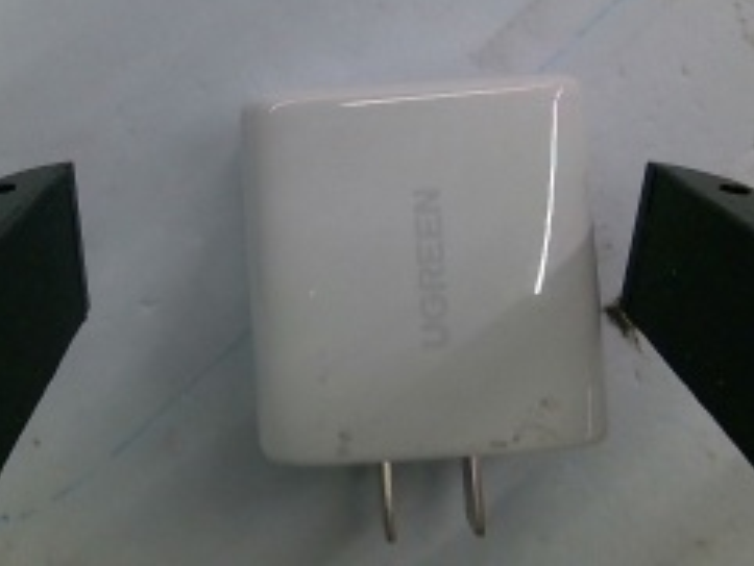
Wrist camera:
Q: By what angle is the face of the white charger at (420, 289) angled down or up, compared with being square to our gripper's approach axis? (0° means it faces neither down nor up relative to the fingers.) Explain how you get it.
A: Normal (right, down, forward): [0.10, 0.12, -0.99]
Fingers: [-0.11, -0.43, 0.90]
Result: 18° up
